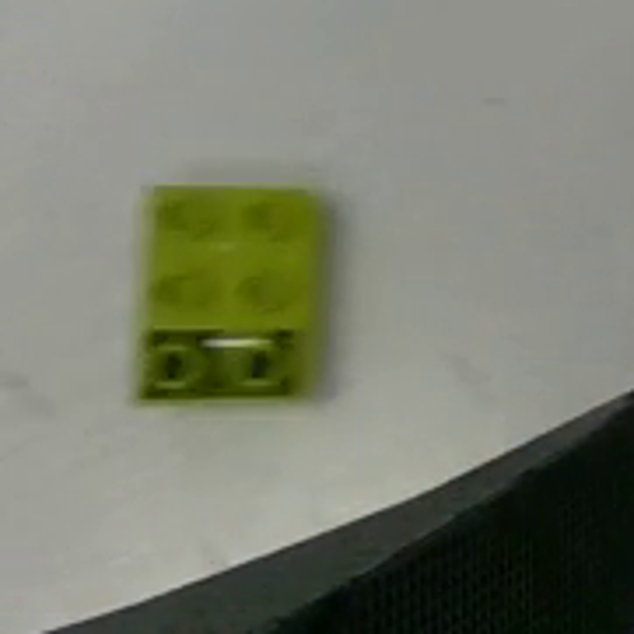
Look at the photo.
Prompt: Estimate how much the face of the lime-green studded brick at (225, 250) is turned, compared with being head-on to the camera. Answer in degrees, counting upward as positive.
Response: 10

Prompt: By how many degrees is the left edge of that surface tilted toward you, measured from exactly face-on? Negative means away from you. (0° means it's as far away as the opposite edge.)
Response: -12

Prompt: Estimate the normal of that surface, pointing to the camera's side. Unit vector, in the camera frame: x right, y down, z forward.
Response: (-0.15, -0.12, -0.98)

